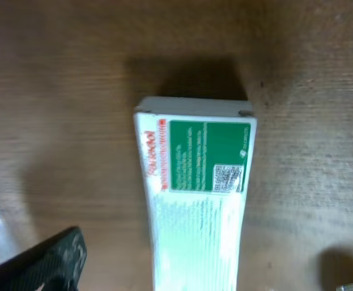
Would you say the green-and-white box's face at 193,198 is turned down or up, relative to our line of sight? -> Down
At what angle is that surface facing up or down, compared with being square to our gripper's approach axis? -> 2° down
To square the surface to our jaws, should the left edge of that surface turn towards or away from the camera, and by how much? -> Turn it 3° towards the camera
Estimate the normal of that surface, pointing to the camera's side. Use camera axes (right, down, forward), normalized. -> (-0.17, 0.45, -0.88)
